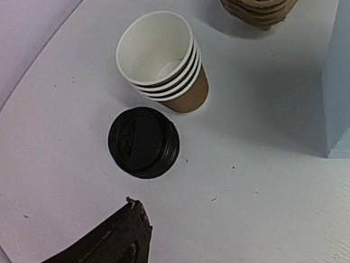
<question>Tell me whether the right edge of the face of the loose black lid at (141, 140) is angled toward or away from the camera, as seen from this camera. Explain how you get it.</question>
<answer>Normal (right, down, forward): (-0.38, -0.21, -0.90)
Result: Toward</answer>
